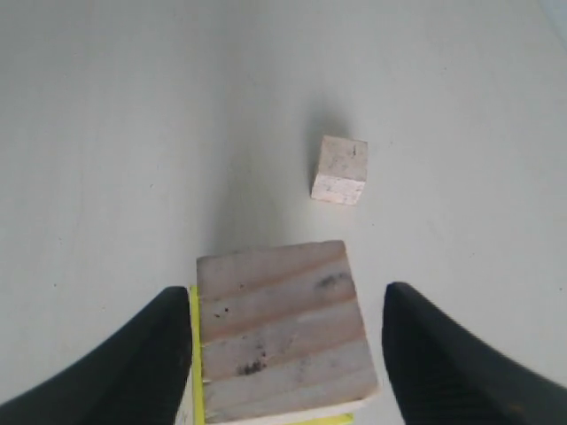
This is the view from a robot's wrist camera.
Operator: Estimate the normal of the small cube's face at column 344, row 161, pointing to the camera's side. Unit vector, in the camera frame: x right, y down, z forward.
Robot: [0.07, -0.45, -0.89]
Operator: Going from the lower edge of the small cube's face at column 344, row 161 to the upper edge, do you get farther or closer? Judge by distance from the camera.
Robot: Farther
